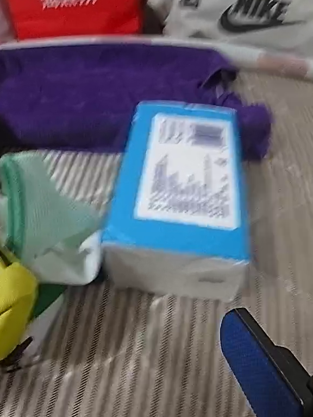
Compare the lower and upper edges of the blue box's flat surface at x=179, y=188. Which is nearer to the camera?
Lower
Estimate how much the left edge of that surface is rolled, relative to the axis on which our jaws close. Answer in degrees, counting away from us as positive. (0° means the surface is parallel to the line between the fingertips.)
8
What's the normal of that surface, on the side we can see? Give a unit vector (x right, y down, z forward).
x=0.03, y=-0.65, z=-0.76
